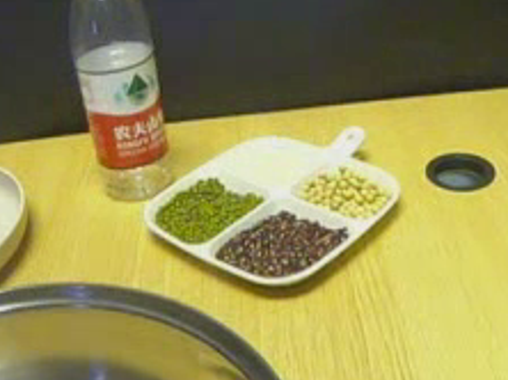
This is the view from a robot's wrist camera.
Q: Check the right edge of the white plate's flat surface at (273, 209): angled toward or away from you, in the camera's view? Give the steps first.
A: Normal (right, down, forward): x=-0.15, y=-0.80, z=-0.58
Result: Toward.
